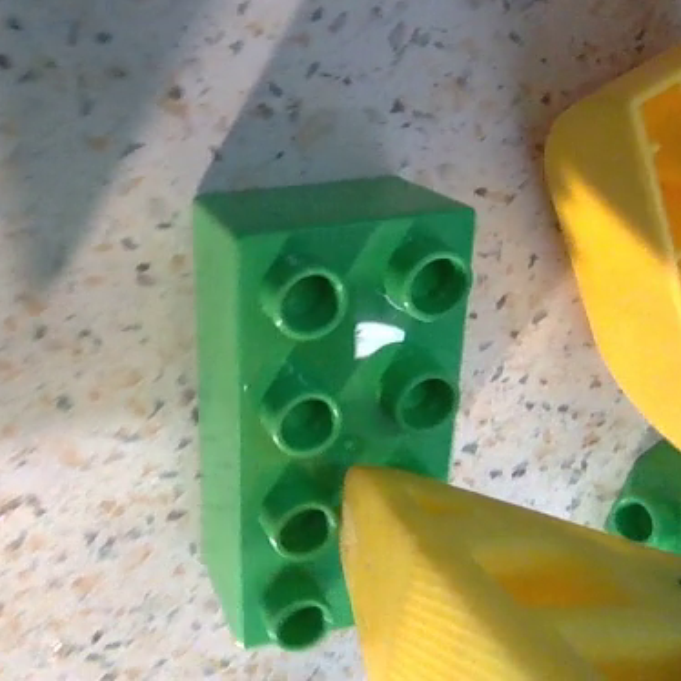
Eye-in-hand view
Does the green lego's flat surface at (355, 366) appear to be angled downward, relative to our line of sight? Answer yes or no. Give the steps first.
Normal (right, down, forward): [0.39, 0.43, -0.81]
Result: Yes
